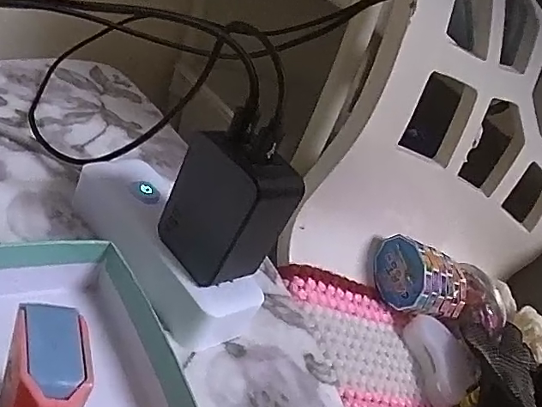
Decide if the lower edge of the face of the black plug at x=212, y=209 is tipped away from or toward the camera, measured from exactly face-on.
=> Away from the camera
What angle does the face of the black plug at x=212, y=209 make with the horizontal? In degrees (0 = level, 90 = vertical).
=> 90°
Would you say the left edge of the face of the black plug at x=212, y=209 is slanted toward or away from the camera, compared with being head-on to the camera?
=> Away from the camera
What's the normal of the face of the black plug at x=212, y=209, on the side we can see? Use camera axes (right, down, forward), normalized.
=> x=-0.57, y=0.13, z=-0.81
